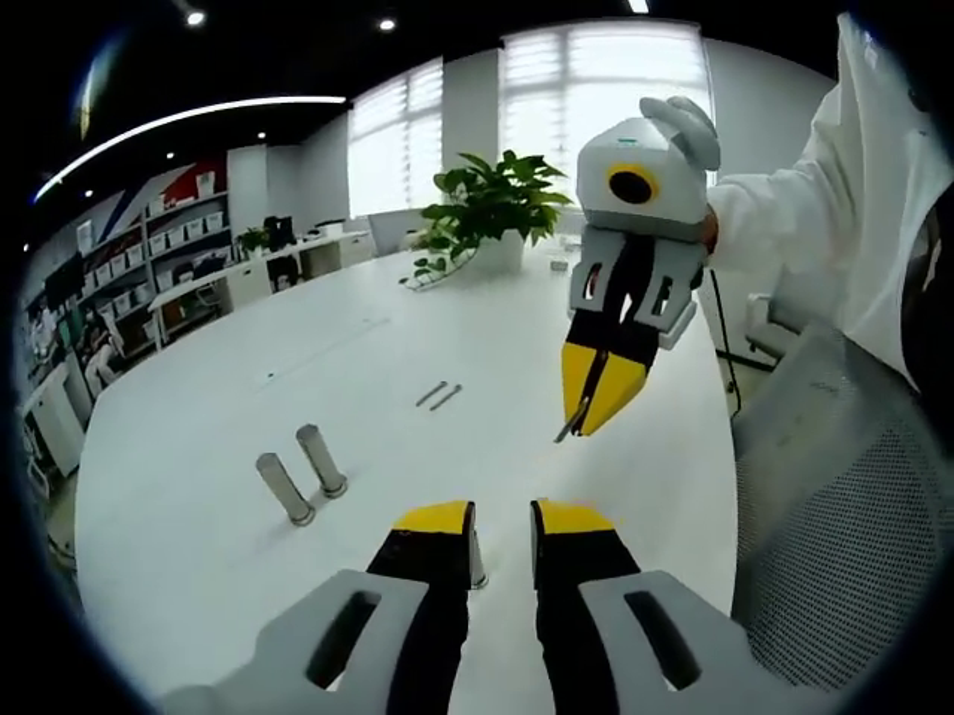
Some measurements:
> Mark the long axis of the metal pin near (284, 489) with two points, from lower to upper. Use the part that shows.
(308, 523) and (262, 454)
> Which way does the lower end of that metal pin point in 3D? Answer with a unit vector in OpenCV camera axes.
(0.08, 0.89, 0.45)
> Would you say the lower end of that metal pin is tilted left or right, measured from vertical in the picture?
right
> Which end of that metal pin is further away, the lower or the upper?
the lower end
